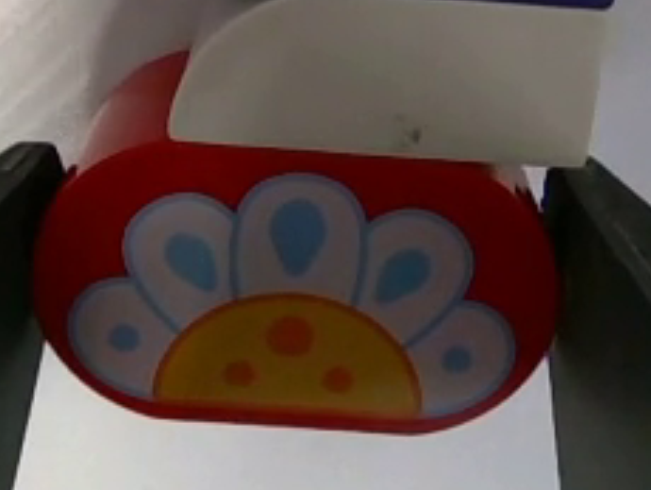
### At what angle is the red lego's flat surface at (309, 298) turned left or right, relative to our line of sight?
left by 1 degree

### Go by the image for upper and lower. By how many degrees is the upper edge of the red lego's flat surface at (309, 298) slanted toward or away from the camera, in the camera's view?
toward by 31 degrees

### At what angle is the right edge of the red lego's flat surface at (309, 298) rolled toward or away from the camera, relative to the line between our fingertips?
0 degrees

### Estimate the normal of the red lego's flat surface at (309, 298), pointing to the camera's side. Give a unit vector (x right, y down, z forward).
(-0.01, 0.48, -0.88)

